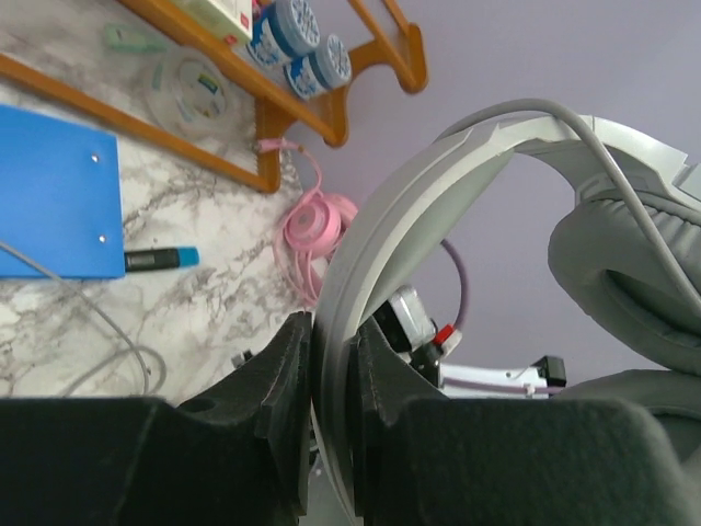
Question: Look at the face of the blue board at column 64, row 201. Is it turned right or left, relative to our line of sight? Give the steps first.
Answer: Normal (right, down, forward): [0.83, -0.17, -0.53]
Result: Right.

